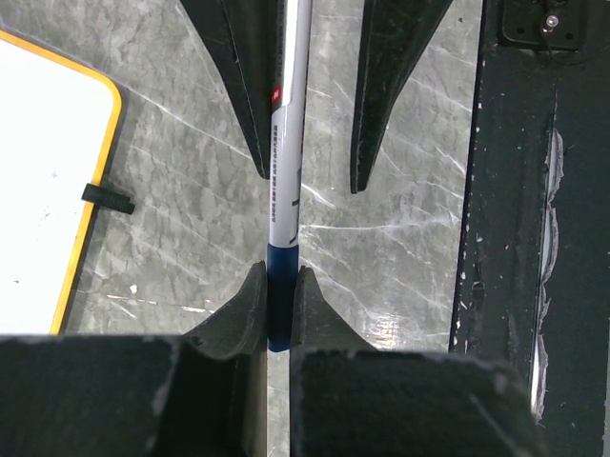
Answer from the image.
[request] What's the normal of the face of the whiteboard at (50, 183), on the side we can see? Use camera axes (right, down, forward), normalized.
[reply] (0.58, 0.06, -0.81)
